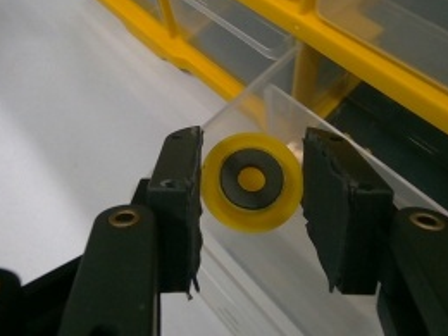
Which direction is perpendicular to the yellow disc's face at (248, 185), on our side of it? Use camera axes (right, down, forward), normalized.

(-0.01, -0.17, -0.99)

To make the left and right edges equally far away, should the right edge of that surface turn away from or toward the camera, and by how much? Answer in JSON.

{"turn": "toward", "degrees": 3}

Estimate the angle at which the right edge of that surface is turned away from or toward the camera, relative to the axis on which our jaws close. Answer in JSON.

{"direction": "toward", "degrees": 2}

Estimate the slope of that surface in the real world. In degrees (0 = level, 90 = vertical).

16°.

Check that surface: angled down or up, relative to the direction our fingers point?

Up.

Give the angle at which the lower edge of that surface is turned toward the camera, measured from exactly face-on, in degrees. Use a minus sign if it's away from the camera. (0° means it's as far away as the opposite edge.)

7

